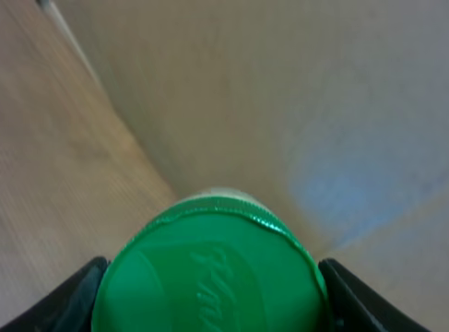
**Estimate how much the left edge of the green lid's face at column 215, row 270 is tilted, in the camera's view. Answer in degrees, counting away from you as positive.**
3

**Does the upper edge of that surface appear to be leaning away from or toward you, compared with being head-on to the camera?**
toward me

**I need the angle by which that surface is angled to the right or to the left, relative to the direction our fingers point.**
1° to the left

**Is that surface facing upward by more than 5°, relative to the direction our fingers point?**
yep

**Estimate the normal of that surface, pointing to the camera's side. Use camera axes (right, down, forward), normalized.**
[-0.01, 0.17, -0.98]

